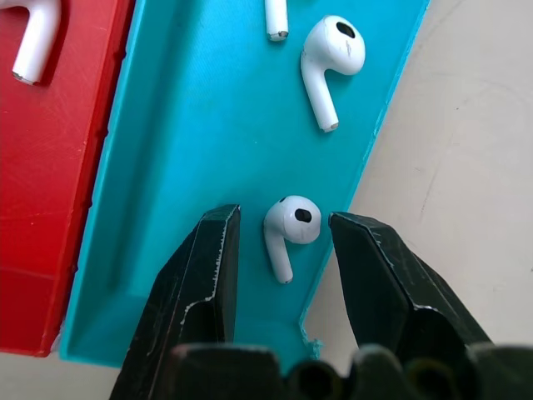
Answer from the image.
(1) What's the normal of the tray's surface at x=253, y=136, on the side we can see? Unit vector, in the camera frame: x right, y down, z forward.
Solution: (0.15, 0.21, -0.97)
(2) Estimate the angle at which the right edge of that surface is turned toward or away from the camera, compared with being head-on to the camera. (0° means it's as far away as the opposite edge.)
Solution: 7 deg away
